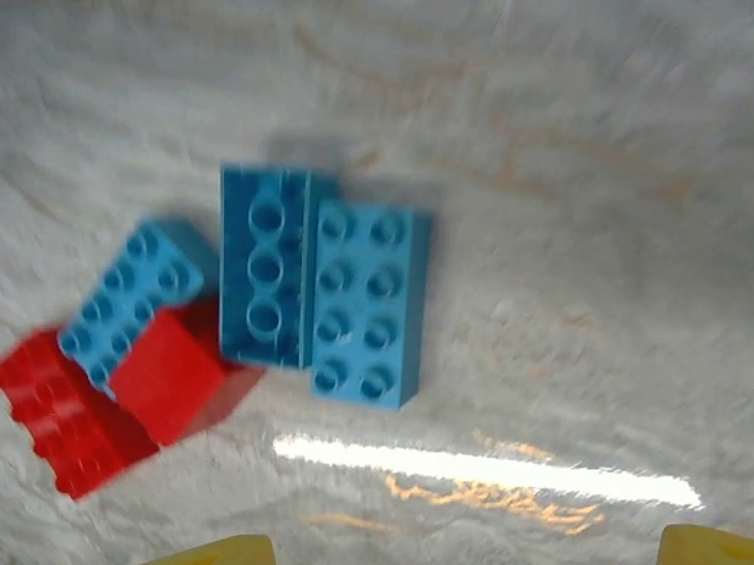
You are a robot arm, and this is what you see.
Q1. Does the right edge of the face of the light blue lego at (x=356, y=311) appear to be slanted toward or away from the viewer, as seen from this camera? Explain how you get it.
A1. Normal (right, down, forward): x=-0.33, y=0.06, z=-0.94
Result: Toward

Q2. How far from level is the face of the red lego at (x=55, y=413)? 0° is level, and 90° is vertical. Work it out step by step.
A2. Normal (right, down, forward): x=-0.31, y=0.01, z=-0.95
Up: x=-0.37, y=0.07, z=-0.92
Result: 5 deg

